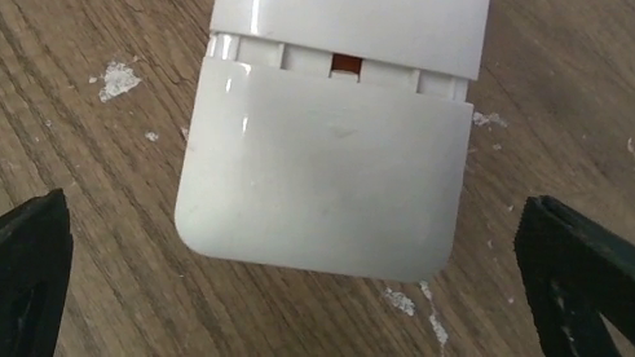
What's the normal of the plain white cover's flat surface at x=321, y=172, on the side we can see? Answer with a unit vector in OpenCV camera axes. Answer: (0.14, 0.23, -0.96)
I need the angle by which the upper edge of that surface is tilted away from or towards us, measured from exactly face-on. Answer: 13 degrees towards us
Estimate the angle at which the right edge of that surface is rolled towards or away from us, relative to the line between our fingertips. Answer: 7 degrees away from us
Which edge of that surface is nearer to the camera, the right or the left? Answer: the left edge
